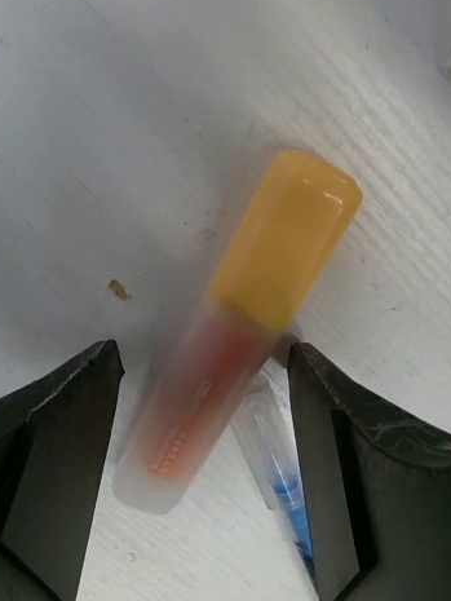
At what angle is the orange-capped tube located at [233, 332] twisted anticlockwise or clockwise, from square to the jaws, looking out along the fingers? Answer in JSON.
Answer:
{"direction": "clockwise", "degrees": 28}
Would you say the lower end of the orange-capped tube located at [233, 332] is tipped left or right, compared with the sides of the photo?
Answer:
left
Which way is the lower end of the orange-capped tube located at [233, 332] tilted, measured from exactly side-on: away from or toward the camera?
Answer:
away
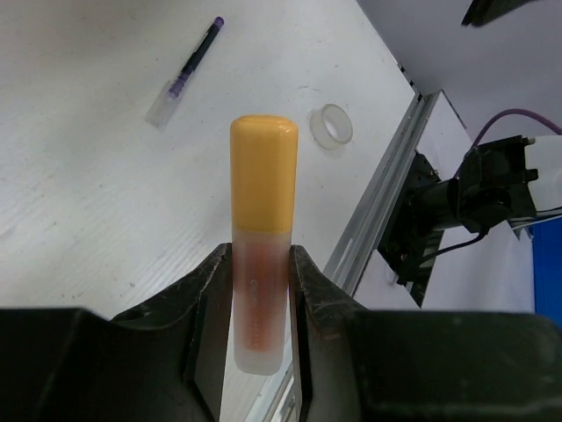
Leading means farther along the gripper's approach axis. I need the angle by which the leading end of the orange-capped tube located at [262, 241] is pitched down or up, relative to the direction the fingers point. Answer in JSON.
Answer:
{"direction": "up", "degrees": 62}
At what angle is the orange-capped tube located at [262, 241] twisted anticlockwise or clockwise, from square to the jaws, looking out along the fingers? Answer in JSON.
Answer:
{"direction": "clockwise", "degrees": 3}
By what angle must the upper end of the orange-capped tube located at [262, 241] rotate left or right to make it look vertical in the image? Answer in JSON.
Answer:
{"turn": "left", "degrees": 2}
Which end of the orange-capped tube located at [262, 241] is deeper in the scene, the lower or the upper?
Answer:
lower
